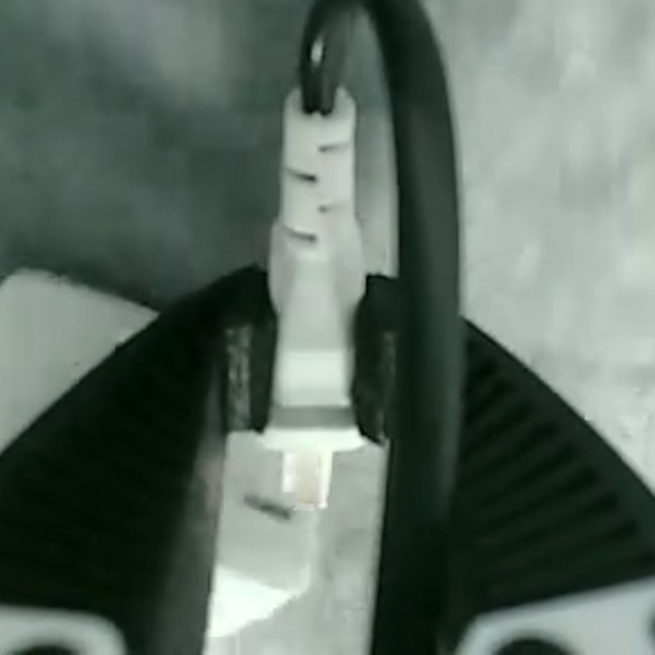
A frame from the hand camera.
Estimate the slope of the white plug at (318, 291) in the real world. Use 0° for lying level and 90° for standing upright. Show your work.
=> Ends: upper (327, 92); lower (308, 507)
Axis, lower to upper (right, down, forward): [0.04, -0.90, -0.44]
Up: [-0.02, 0.76, -0.65]
Result: 23°
